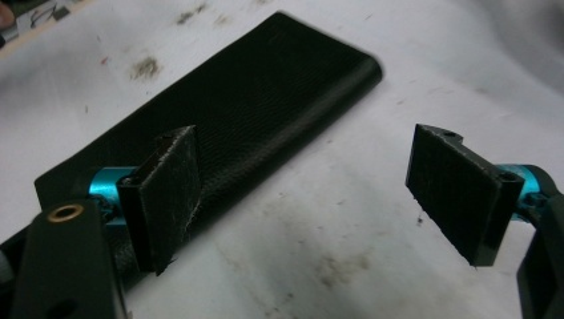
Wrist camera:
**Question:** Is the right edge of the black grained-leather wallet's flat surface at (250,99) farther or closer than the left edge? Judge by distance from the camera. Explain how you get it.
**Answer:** Normal (right, down, forward): x=-0.22, y=-0.51, z=-0.83
Result: closer

